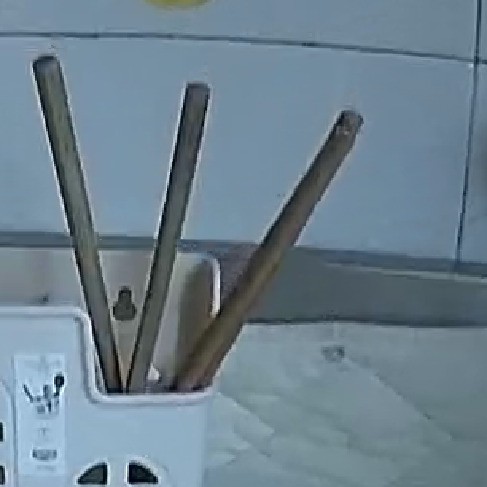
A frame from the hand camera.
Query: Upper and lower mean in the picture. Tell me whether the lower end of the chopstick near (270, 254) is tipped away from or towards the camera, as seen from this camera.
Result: Away.
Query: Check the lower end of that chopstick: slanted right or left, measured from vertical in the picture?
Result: Left.
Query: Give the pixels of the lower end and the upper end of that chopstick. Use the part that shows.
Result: (180, 396) and (356, 112)
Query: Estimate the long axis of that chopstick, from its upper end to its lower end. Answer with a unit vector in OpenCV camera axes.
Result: [-0.42, 0.71, 0.57]
